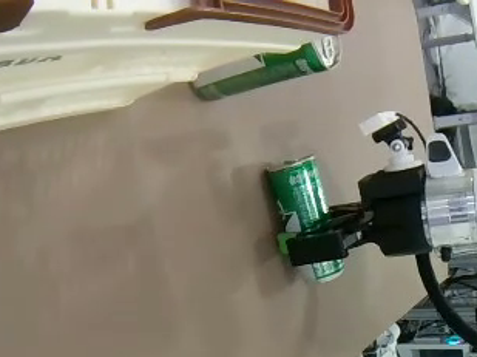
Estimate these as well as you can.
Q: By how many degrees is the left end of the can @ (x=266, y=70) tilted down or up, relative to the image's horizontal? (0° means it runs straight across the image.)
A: Down by 15 deg.
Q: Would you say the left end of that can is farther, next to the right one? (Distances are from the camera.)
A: Yep.
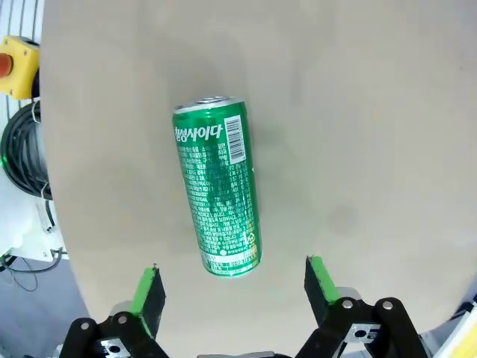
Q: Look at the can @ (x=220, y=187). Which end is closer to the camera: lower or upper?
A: The upper end.
